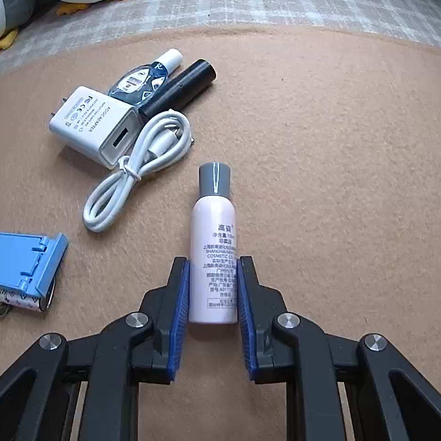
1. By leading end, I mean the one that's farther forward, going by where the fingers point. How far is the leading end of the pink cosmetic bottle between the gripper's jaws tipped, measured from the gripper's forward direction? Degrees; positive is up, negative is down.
38
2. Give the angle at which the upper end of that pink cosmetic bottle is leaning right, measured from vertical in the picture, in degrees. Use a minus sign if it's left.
0
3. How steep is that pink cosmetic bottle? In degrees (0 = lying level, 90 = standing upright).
14 deg
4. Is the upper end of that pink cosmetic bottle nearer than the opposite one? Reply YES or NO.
NO
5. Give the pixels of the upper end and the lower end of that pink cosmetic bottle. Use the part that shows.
(213, 162) and (214, 324)
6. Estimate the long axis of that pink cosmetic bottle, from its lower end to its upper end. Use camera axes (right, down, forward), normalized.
(-0.01, -0.86, 0.52)
